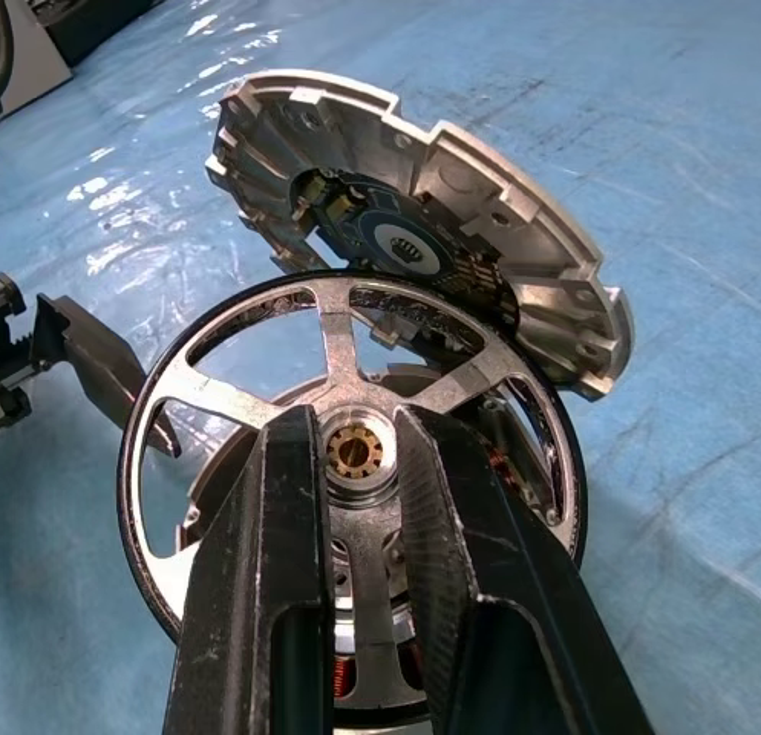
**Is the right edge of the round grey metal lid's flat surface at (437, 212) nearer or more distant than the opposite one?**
Nearer.

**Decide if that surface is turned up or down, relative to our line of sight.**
Down.

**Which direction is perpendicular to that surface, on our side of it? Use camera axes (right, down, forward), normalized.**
[-0.61, 0.73, -0.30]

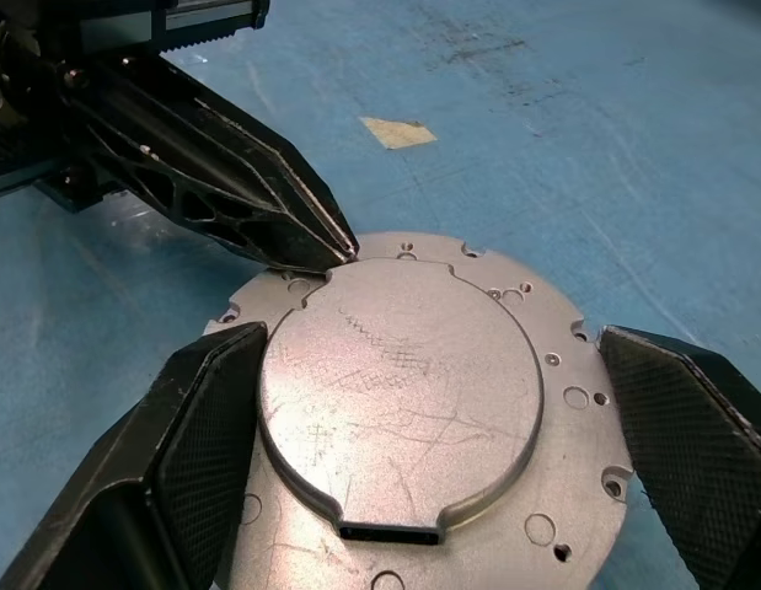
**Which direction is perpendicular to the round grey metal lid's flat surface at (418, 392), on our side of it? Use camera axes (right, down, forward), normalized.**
[0.00, -0.67, -0.74]

